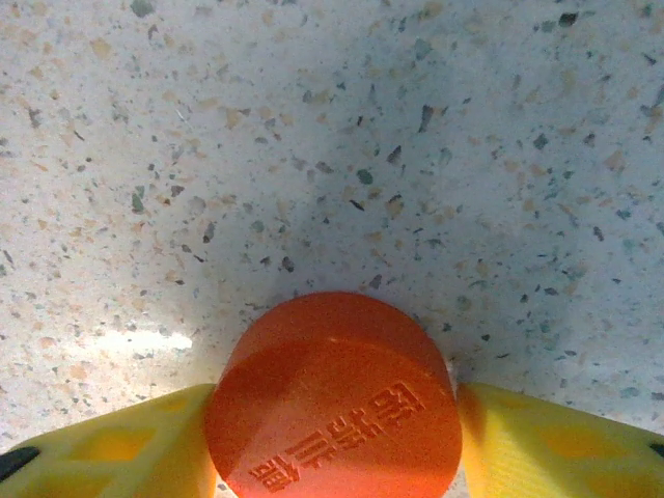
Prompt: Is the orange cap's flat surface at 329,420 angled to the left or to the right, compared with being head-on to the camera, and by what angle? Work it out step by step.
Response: Normal (right, down, forward): x=-0.04, y=0.33, z=-0.94
Result: Left by 4 degrees.

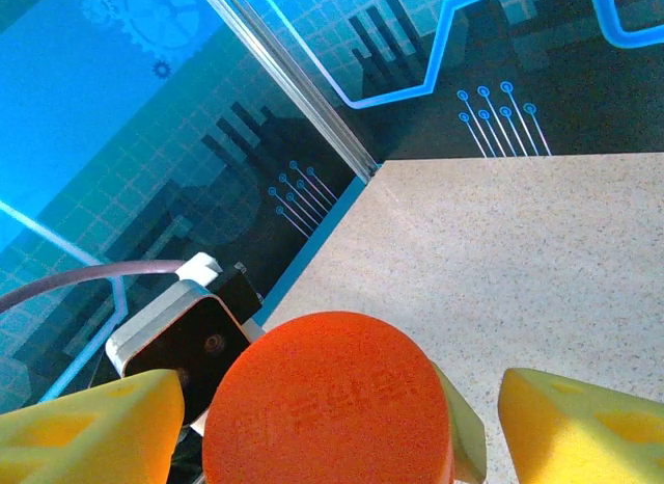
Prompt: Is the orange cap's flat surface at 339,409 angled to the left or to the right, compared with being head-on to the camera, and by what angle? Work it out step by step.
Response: Normal (right, down, forward): x=-0.18, y=-0.71, z=-0.68
Result: Left by 10 degrees.

